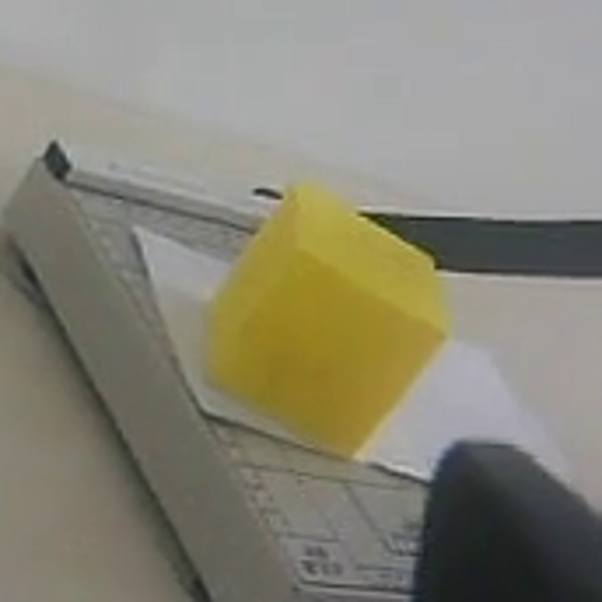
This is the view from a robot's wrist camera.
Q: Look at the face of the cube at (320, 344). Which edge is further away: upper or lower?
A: lower
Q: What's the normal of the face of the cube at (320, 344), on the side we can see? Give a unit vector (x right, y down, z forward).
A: [-0.07, 0.42, -0.90]
